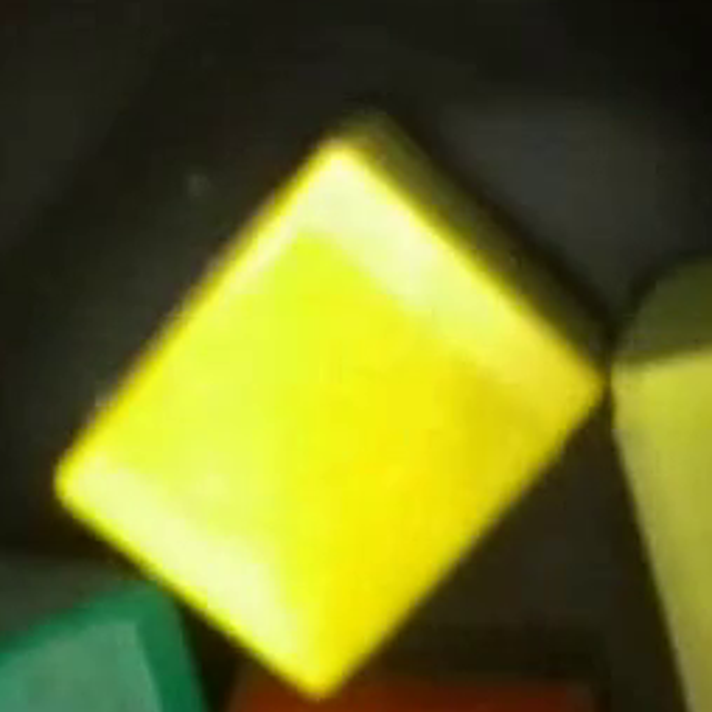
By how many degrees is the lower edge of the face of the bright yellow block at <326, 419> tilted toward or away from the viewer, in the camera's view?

away by 13°

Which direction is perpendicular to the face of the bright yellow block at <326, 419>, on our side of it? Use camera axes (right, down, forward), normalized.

(-0.08, 0.19, -0.98)

